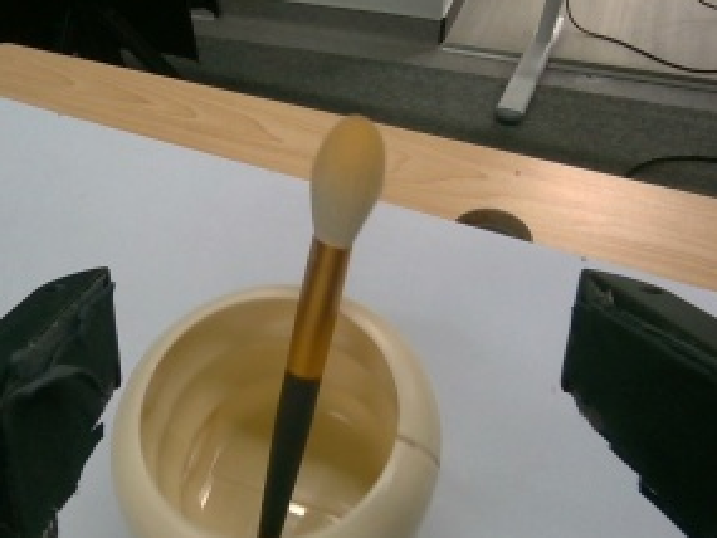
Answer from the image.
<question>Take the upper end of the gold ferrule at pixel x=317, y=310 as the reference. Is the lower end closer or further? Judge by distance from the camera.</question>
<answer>further</answer>
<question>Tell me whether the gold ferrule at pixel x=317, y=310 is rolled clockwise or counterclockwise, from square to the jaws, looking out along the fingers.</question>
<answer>clockwise</answer>
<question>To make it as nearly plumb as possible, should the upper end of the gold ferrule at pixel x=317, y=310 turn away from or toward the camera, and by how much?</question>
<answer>turn it toward the camera by 26 degrees</answer>
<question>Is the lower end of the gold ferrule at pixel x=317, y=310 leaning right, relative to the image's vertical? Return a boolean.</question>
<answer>false</answer>
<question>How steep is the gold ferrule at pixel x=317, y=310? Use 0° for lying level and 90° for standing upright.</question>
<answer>60 degrees</answer>
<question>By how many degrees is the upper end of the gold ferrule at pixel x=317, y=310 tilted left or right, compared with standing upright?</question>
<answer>right by 18 degrees</answer>
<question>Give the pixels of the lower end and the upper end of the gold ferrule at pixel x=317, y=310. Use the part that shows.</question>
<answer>x=302, y=378 and x=332, y=244</answer>
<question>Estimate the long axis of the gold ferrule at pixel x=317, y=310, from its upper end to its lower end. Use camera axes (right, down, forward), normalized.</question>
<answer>x=-0.22, y=0.89, z=0.39</answer>
